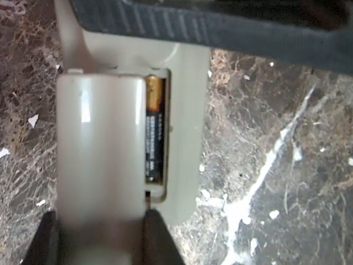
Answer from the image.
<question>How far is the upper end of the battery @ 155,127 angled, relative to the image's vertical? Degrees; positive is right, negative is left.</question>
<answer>1</answer>
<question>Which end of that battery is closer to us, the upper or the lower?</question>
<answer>the upper end</answer>
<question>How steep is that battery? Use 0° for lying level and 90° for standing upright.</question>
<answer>33 deg</answer>
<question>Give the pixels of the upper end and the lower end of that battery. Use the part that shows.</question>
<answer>155,75 and 154,182</answer>
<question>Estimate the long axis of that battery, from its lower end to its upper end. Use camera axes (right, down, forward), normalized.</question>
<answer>x=0.06, y=-0.79, z=-0.62</answer>
